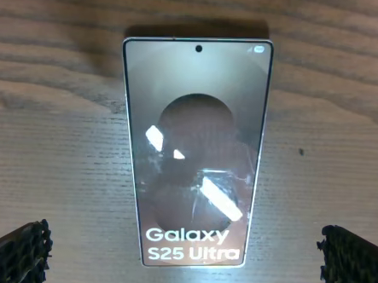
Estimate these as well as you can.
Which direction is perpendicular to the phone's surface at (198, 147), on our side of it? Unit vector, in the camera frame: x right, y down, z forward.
(0.03, 0.44, -0.90)
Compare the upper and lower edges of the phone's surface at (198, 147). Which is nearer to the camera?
Upper
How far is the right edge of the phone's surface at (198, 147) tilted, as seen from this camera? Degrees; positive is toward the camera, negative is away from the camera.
-4
